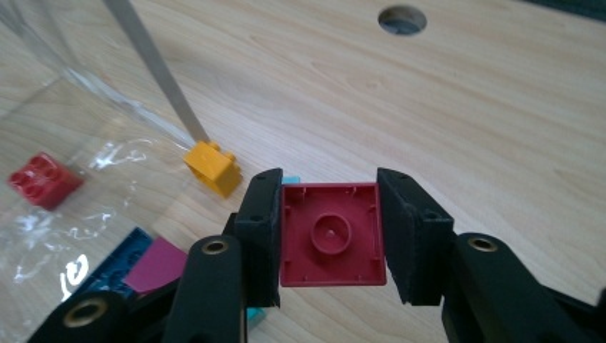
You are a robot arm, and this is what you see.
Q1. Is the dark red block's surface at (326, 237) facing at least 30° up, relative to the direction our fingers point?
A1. yes

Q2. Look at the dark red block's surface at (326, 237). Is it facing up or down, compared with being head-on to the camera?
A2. up

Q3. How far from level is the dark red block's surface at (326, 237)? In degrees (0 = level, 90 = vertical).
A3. 3°

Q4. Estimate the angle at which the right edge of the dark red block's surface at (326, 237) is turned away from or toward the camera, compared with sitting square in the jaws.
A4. toward by 2°

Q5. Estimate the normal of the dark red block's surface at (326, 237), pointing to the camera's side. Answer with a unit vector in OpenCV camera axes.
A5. [-0.03, -0.42, -0.91]

